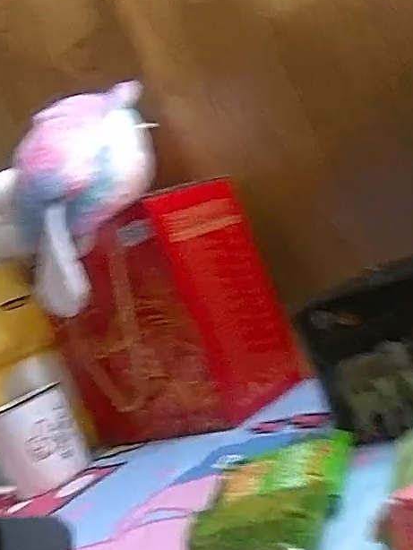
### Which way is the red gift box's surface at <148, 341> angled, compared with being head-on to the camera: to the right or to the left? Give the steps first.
Normal (right, down, forward): x=-0.65, y=0.26, z=-0.72
Result: to the left

